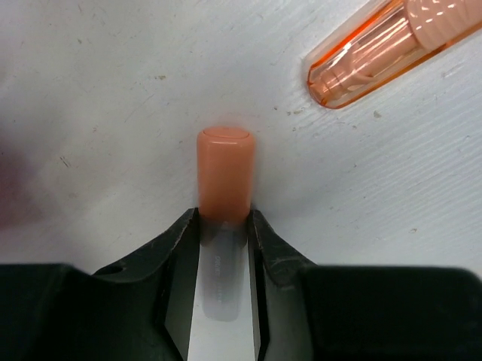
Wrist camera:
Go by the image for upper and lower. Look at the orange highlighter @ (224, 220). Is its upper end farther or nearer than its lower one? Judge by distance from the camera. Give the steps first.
Ends: upper (230, 127); lower (217, 320)
Axis, lower to upper (right, down, forward): [0.08, -0.84, -0.53]
Result: nearer

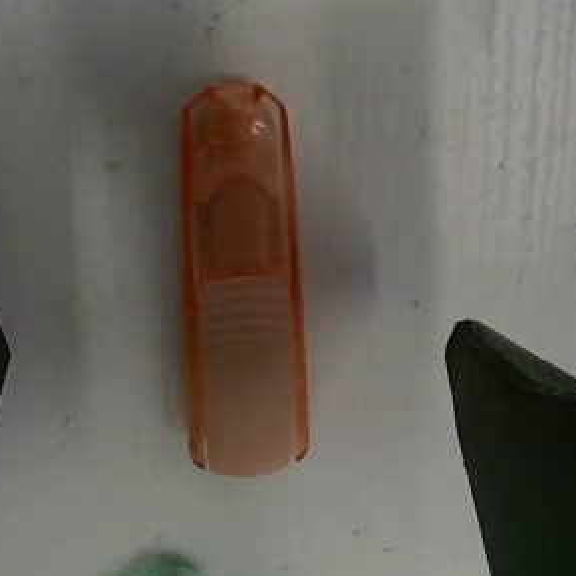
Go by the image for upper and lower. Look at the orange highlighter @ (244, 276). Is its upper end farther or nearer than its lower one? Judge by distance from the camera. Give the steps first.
Ends: upper (233, 80); lower (256, 475)
Axis, lower to upper (right, down, forward): [-0.04, -0.92, -0.38]
Result: nearer

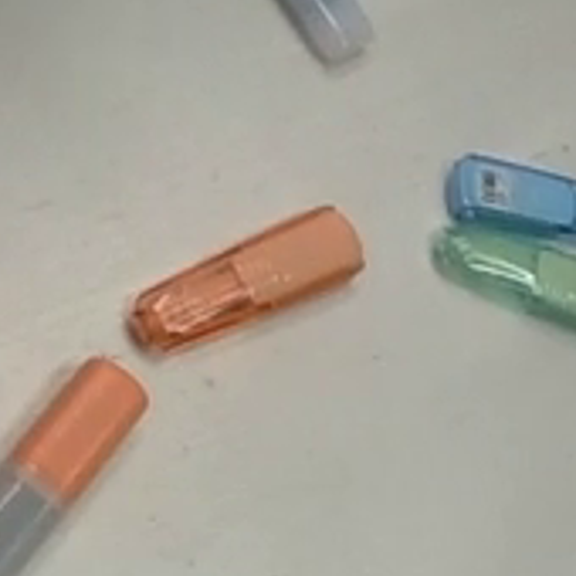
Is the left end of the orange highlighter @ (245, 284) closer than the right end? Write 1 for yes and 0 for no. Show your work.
Ends: left (133, 336); right (356, 232)
Axis, right to left (right, down, forward): [-0.81, 0.38, -0.45]
Result: 1

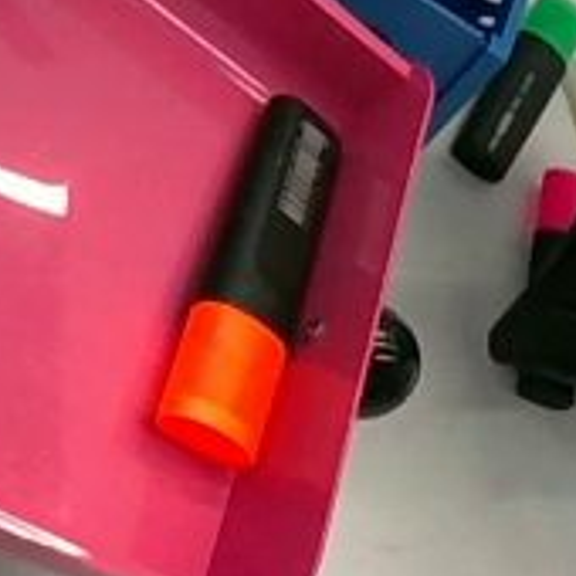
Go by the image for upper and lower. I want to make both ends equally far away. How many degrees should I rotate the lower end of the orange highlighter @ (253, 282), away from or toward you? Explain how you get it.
Ends: lower (197, 457); upper (310, 104)
Axis, upper to lower (right, down, forward): [-0.24, 0.78, -0.58]
Result: turn it away from me by 36 deg

